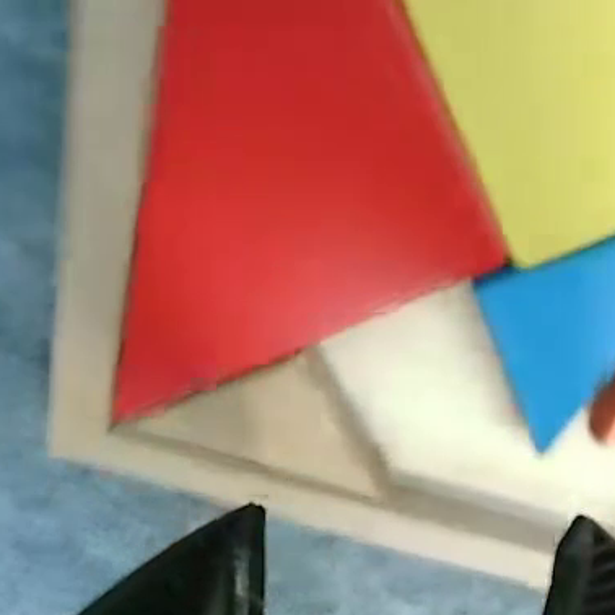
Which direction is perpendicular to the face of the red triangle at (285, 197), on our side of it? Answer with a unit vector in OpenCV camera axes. x=-0.13, y=0.52, z=-0.84
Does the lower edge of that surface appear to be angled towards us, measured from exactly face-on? No
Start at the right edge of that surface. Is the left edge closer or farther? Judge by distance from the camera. Farther
